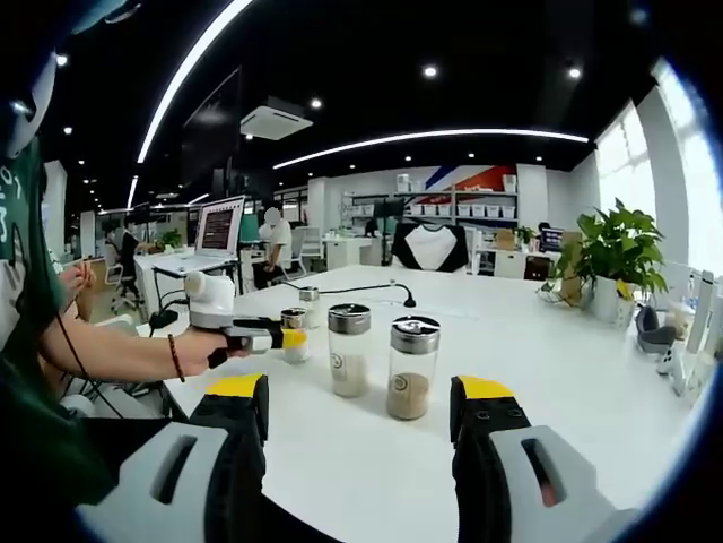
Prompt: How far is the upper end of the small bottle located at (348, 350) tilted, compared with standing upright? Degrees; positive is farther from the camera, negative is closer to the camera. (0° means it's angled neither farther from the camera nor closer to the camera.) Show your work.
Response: Ends: upper (345, 303); lower (351, 396)
Axis, lower to upper (right, down, forward): (-0.04, -0.99, -0.14)
Up: (0.00, -0.98, -0.19)
Result: 3

